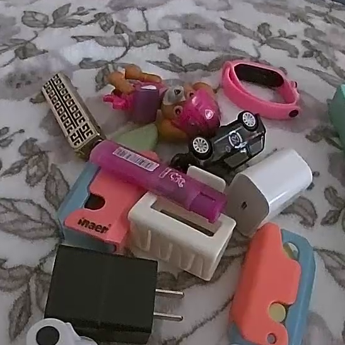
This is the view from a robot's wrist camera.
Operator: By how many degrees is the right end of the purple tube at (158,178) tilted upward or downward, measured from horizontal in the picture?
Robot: Down by 25 degrees.
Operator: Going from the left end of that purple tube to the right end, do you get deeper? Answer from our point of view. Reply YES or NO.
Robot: NO
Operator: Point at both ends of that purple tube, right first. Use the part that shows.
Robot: (222,210) and (92,149)
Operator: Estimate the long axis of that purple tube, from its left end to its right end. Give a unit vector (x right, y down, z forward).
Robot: [0.87, 0.39, -0.30]
